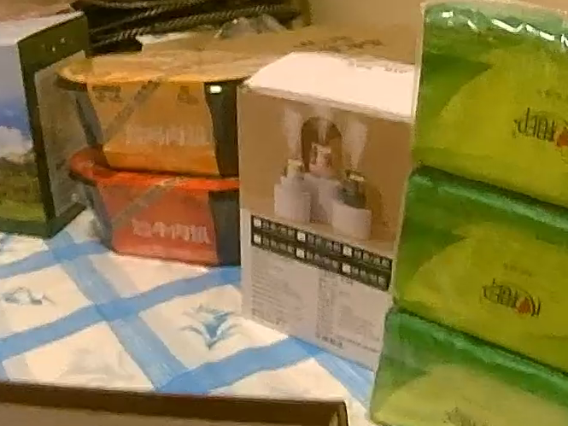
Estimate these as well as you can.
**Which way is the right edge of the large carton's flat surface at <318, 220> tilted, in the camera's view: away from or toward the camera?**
toward

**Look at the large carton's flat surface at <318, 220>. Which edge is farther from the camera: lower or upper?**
lower

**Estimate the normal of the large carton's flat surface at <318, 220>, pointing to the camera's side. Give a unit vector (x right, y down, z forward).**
[-0.55, 0.36, -0.75]

